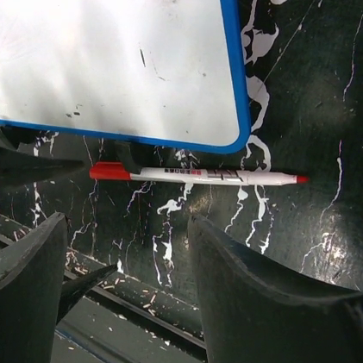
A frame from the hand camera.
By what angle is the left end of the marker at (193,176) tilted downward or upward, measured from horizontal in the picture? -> Up by 2 degrees.
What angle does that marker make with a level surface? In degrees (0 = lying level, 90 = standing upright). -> 3 degrees.
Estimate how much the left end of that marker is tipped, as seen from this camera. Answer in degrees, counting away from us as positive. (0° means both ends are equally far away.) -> 24
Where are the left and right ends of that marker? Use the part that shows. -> (90,172) and (308,180)
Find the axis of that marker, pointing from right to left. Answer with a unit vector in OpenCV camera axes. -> (-0.91, -0.04, 0.41)
